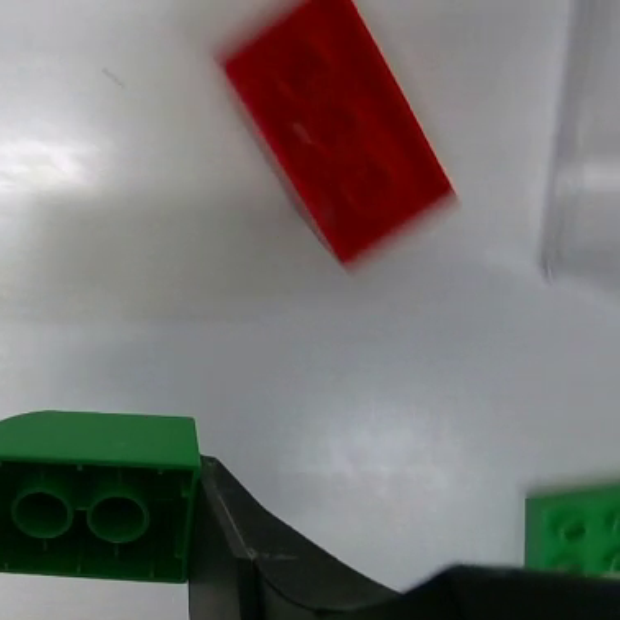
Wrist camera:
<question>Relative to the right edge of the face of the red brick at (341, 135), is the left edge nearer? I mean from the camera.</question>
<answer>Yes</answer>
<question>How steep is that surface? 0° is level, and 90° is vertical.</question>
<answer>1°</answer>
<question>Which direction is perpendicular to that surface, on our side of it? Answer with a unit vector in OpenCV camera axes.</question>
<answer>[0.23, 0.24, -0.94]</answer>
